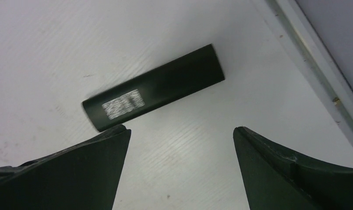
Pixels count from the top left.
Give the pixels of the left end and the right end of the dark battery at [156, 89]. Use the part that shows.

[89, 119] and [219, 61]

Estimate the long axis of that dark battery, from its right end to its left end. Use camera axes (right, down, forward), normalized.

[-0.91, 0.39, 0.13]

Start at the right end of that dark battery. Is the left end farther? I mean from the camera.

Yes.

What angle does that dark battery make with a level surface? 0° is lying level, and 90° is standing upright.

1 deg.

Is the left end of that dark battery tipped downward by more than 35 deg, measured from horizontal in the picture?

No.

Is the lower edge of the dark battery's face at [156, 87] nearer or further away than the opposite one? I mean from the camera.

Further away.

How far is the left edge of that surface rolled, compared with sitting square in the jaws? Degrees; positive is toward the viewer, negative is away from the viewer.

2

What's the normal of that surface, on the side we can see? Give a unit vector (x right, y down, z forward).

[-0.01, 0.29, -0.96]

